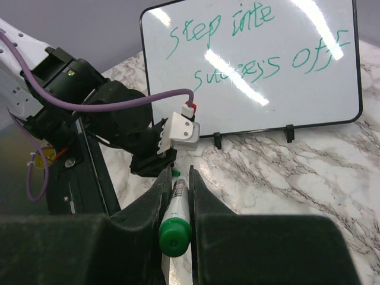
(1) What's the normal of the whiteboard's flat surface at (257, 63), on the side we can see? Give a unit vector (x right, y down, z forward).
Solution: x=-0.27, y=0.09, z=-0.96
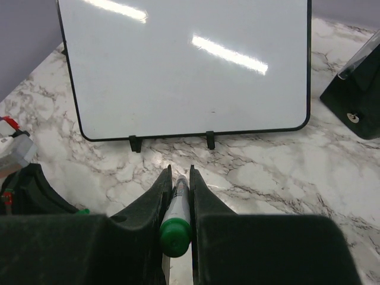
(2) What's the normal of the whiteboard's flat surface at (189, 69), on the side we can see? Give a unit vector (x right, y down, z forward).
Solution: x=-0.20, y=0.23, z=-0.95
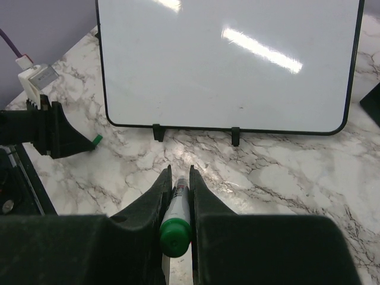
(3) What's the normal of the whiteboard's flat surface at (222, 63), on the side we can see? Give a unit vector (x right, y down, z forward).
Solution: x=-0.31, y=0.23, z=-0.92
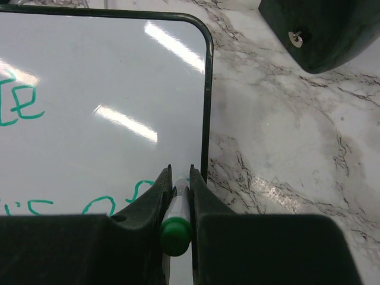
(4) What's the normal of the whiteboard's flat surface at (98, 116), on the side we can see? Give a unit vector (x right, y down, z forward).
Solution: x=0.03, y=0.17, z=-0.99
